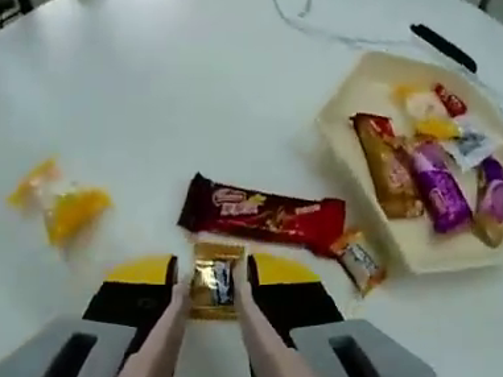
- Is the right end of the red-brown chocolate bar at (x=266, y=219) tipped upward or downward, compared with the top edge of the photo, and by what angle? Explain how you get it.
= Ends: right (x=350, y=233); left (x=183, y=200)
Result: 11° down
